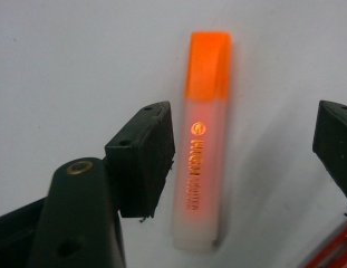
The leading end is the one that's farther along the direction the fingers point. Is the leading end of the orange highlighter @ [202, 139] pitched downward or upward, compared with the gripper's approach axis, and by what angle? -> 66° upward.
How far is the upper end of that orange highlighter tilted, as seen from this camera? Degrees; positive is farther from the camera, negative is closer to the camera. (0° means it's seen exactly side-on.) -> 5
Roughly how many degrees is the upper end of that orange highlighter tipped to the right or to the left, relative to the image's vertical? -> 5° to the right.
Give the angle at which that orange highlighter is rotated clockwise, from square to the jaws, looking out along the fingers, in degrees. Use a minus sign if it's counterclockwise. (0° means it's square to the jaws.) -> 5
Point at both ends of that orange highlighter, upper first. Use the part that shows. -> [212, 31] and [193, 250]
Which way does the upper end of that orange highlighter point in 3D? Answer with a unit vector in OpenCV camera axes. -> [0.10, -0.99, 0.09]
